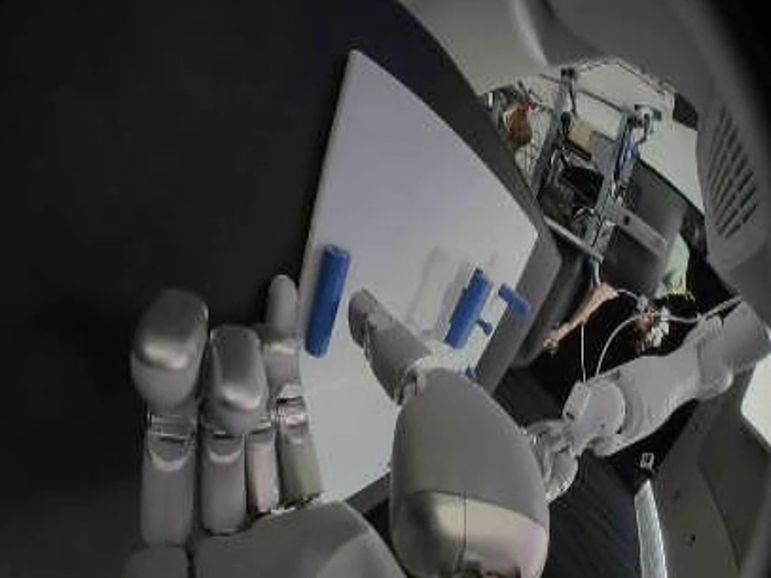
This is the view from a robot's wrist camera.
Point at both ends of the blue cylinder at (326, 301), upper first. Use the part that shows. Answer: (339, 247) and (313, 355)
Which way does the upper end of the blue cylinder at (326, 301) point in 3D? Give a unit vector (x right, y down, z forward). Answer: x=0.36, y=-0.89, z=-0.30
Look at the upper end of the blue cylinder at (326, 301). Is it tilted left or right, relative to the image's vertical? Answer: Right
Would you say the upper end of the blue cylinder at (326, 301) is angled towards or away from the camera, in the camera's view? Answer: Towards the camera
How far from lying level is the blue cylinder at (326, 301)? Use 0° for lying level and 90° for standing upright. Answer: 0 deg
